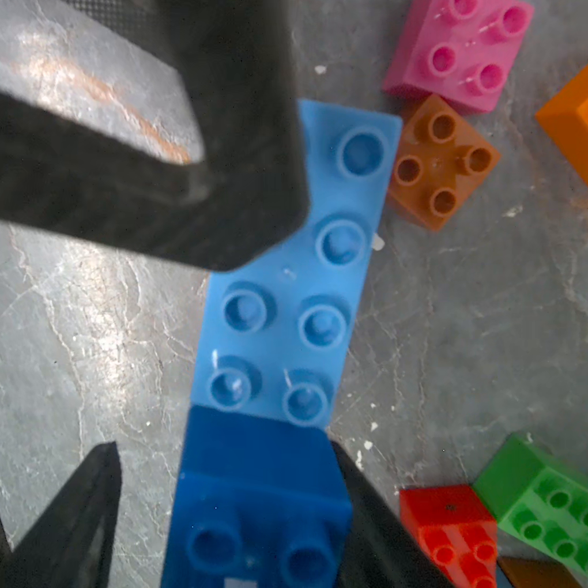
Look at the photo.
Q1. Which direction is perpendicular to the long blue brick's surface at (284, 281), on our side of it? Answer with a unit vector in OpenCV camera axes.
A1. x=0.11, y=0.33, z=-0.94

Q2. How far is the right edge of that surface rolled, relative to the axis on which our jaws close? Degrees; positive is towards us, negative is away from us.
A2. 4

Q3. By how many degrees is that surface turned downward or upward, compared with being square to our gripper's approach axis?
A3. up by 14°

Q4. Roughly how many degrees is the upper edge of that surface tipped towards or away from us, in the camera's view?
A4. towards by 18°

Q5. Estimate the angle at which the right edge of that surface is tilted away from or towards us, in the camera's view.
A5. away by 6°

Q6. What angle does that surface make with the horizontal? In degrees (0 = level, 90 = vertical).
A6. 3°

